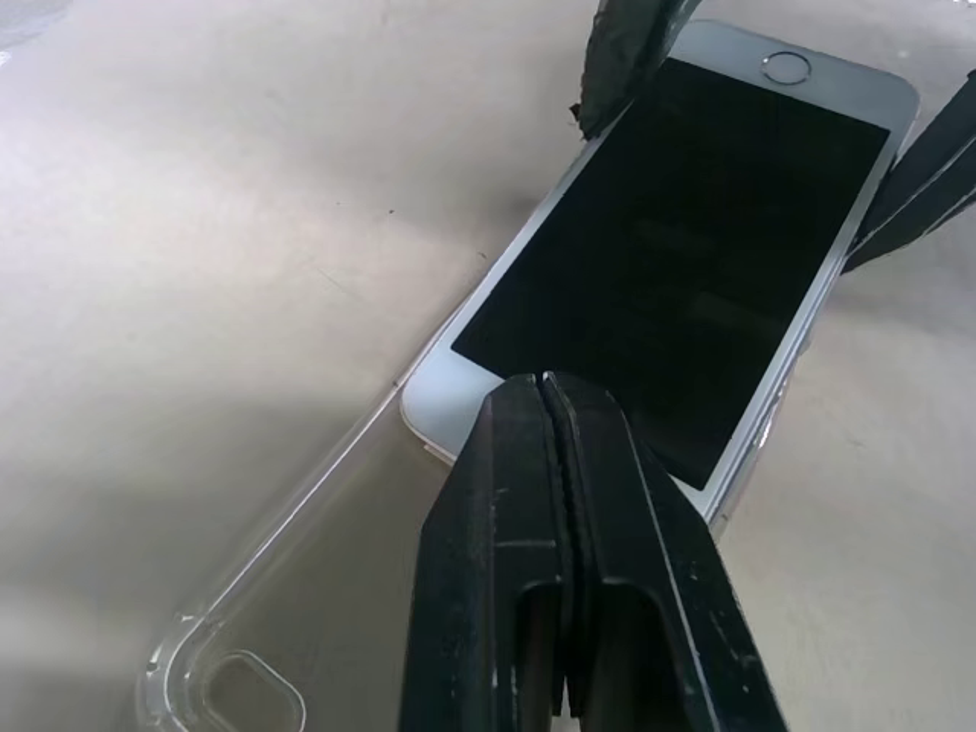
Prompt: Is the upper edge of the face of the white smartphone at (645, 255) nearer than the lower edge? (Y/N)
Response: N

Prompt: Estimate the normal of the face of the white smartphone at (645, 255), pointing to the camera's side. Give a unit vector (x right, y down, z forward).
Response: (-0.15, -0.41, -0.90)

